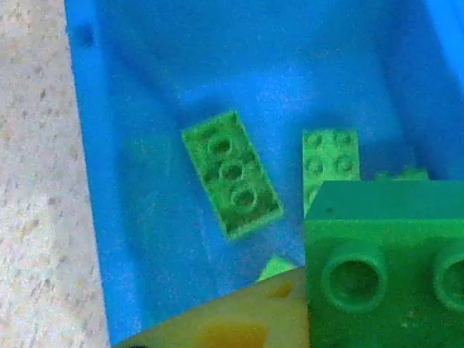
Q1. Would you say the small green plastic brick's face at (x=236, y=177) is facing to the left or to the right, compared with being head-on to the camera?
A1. Left

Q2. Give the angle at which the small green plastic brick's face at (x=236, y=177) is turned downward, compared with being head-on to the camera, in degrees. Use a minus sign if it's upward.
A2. -12

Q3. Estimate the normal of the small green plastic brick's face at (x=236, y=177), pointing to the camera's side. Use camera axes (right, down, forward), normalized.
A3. [-0.17, -0.22, -0.96]

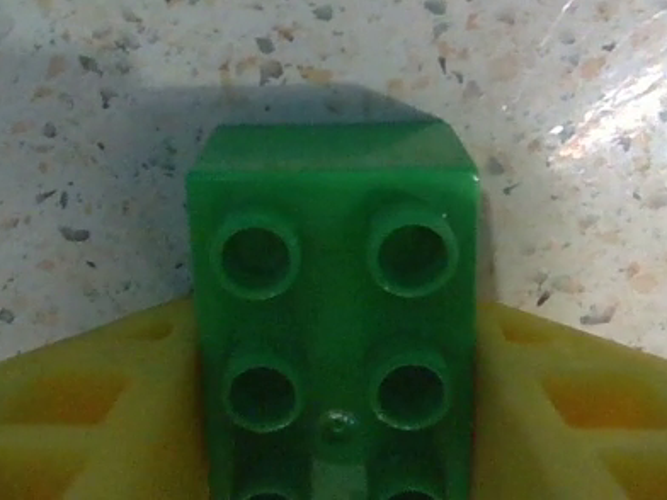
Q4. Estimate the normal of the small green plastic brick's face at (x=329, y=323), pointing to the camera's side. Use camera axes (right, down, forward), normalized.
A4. [-0.01, 0.46, -0.89]

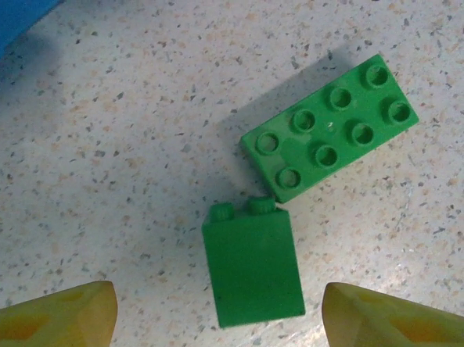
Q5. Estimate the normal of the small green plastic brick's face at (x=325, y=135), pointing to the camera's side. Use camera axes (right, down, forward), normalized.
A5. [0.02, -0.05, -1.00]

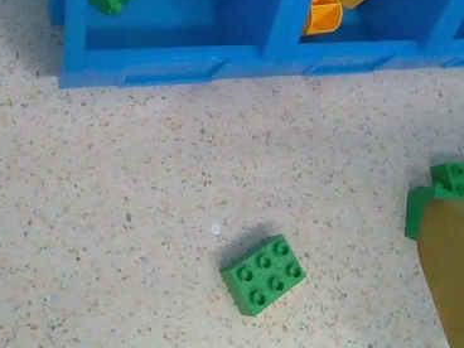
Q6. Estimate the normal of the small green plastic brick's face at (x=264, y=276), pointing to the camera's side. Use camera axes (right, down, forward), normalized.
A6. [0.37, -0.19, -0.91]

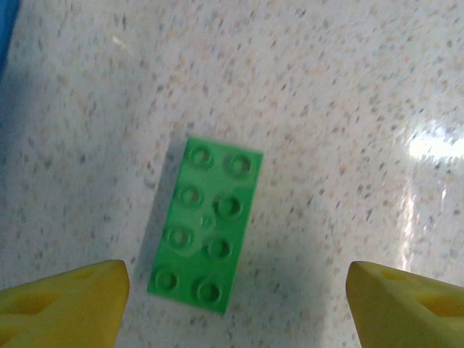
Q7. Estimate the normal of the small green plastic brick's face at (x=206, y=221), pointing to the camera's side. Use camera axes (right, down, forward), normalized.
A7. [-0.06, -0.15, -0.99]

